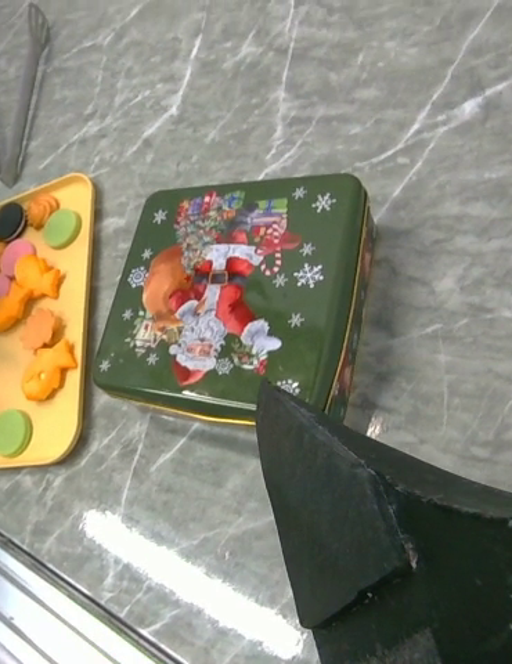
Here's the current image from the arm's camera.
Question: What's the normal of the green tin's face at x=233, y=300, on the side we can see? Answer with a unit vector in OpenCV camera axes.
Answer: x=-0.35, y=-0.37, z=-0.86

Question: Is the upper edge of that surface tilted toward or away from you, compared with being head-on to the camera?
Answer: Away.

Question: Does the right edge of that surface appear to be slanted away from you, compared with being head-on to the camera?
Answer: Nope.

